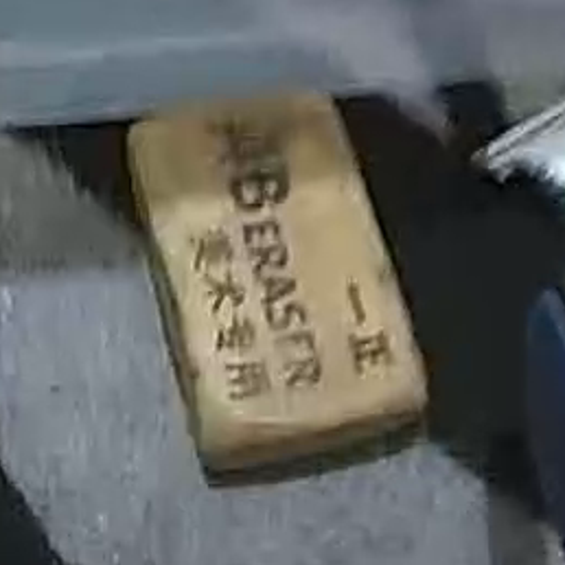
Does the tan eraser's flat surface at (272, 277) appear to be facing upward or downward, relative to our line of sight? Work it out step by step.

Normal (right, down, forward): [0.10, -0.40, -0.91]
Result: up

